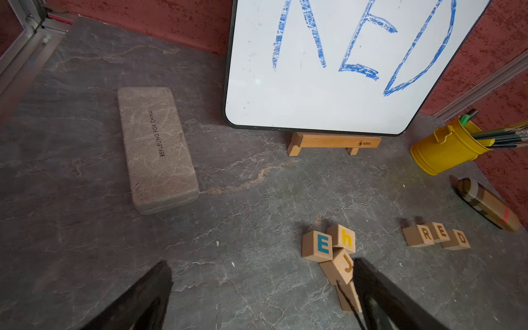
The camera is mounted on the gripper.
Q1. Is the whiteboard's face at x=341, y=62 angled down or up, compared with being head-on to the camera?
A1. down

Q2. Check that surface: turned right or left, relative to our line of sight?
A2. right

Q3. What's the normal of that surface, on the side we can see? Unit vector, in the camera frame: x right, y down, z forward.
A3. (0.37, 0.58, -0.72)

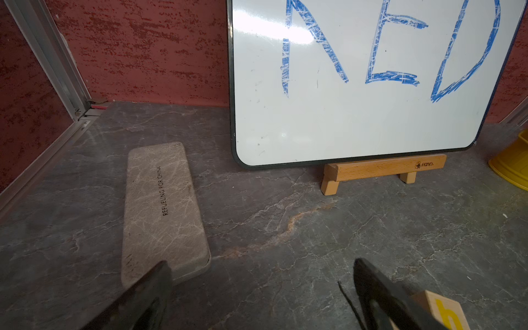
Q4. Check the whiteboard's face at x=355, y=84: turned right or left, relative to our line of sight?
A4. right

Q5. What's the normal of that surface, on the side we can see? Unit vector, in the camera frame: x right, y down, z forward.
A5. (0.29, 0.32, -0.90)

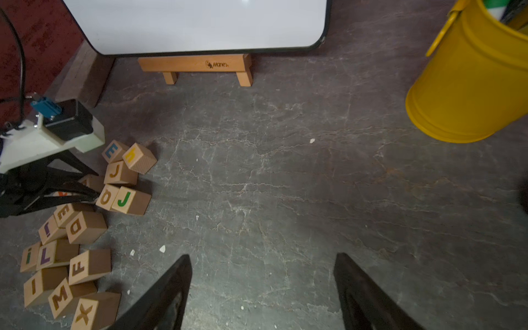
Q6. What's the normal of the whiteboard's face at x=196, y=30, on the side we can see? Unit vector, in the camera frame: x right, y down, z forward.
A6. (-0.30, 0.71, -0.63)

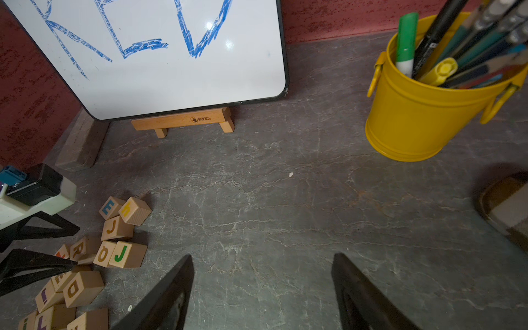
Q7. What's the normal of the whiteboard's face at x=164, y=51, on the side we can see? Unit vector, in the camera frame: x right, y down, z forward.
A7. (-0.20, 0.65, -0.73)

